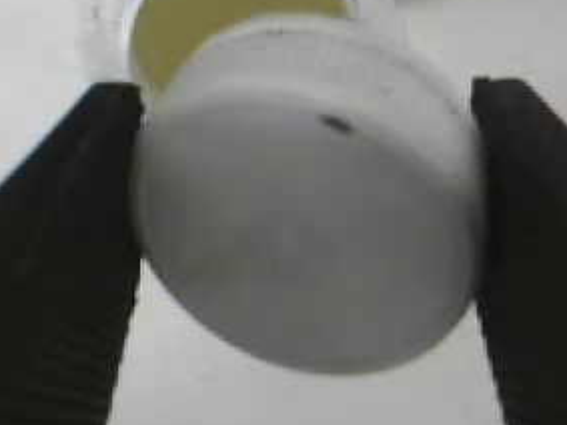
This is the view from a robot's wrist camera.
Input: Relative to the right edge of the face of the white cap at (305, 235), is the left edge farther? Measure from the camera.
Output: yes
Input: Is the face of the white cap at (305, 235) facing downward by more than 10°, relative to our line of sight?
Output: yes
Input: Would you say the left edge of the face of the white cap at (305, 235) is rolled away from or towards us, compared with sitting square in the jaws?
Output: away
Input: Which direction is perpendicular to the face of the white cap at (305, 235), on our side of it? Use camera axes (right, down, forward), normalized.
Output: [-0.21, 0.48, -0.85]
